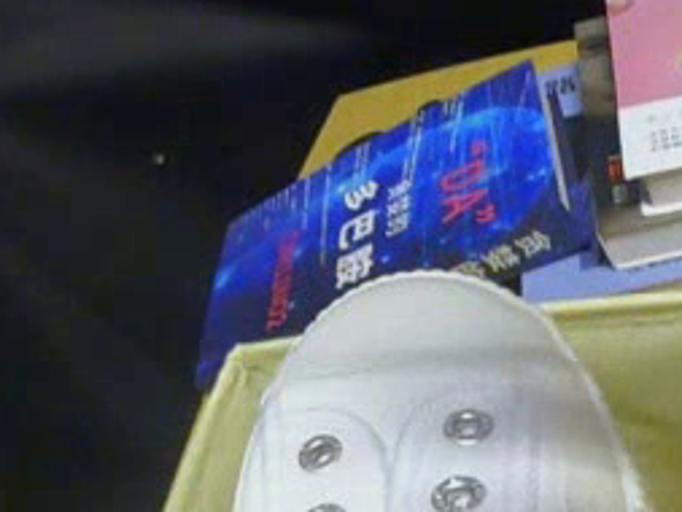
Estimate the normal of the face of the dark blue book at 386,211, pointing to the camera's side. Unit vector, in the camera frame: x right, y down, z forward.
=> [-0.66, -0.56, -0.51]
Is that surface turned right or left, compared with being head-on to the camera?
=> Left.
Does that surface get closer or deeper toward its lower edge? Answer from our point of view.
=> Closer.
